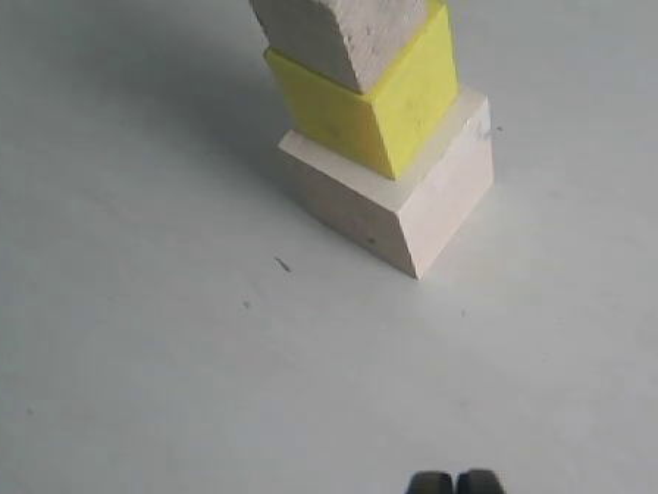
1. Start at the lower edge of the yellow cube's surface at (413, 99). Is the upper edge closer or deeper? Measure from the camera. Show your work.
Normal (right, down, forward): x=0.76, y=0.44, z=-0.47
Result: closer
